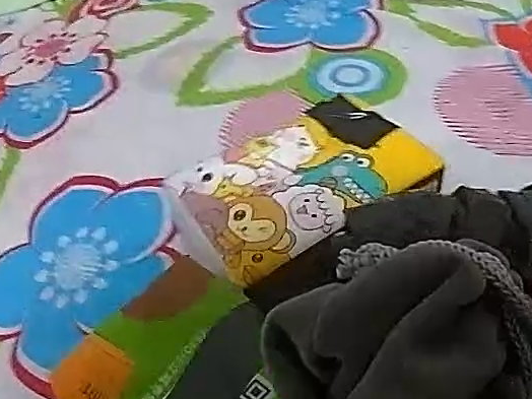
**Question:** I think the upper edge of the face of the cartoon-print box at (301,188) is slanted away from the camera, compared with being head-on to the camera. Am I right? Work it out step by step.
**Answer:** Normal (right, down, forward): [-0.15, -0.71, -0.69]
Result: yep

